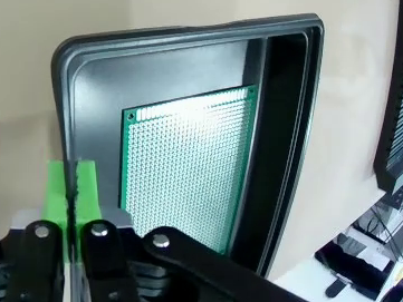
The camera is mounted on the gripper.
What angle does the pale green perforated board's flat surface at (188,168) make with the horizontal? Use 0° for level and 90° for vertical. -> 7°
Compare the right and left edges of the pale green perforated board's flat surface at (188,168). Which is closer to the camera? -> The left edge
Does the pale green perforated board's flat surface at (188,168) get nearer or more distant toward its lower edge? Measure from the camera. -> More distant
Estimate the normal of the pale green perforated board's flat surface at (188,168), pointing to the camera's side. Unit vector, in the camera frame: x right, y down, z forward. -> x=0.54, y=0.47, z=-0.70
